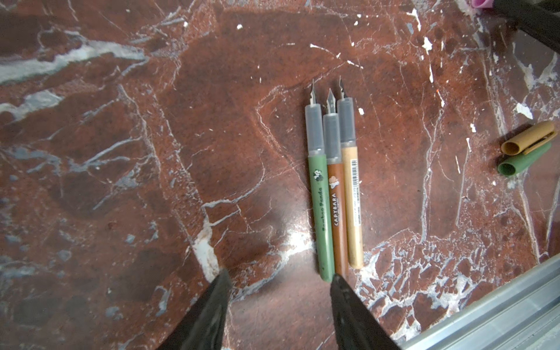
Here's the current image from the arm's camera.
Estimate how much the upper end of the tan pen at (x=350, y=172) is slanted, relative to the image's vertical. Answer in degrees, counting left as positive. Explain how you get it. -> Ends: upper (x=344, y=78); lower (x=357, y=268)
Result: 4
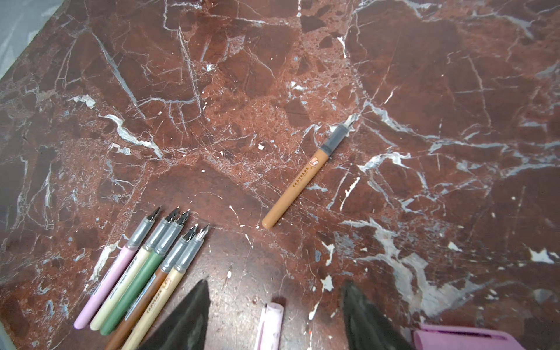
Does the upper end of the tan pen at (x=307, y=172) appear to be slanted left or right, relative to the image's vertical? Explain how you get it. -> Ends: upper (x=355, y=113); lower (x=264, y=227)
Result: right
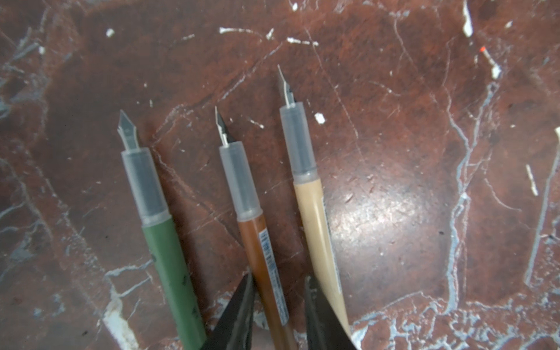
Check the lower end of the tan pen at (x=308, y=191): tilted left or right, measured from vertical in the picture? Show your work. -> Ends: lower (x=341, y=337); upper (x=280, y=64)
Result: right
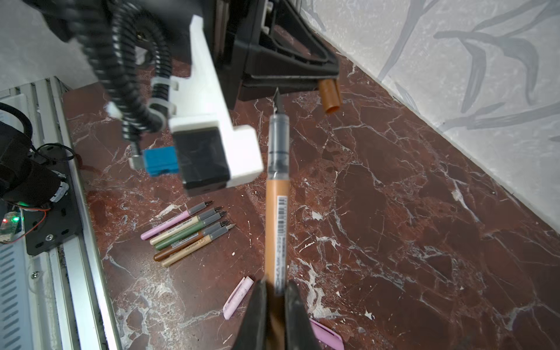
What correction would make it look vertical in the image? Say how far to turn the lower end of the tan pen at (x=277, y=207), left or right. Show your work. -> Ends: lower (x=273, y=349); upper (x=279, y=89)
Result: turn it right by 1 deg
